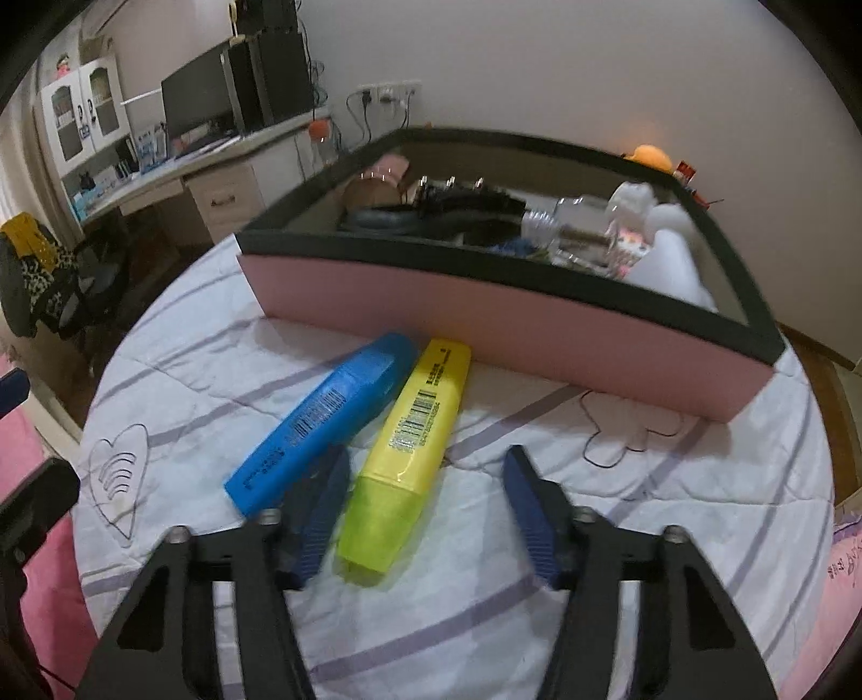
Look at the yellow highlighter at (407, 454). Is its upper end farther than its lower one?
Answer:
yes
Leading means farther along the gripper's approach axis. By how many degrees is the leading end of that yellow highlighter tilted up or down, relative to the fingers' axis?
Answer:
up by 38 degrees
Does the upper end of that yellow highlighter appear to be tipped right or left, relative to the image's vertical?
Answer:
right
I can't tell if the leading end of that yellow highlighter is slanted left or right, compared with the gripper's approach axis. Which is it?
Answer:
right
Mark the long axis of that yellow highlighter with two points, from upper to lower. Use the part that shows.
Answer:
(456, 341) and (357, 565)
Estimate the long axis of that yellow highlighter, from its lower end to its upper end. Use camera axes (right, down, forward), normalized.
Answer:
[0.34, -0.71, 0.62]
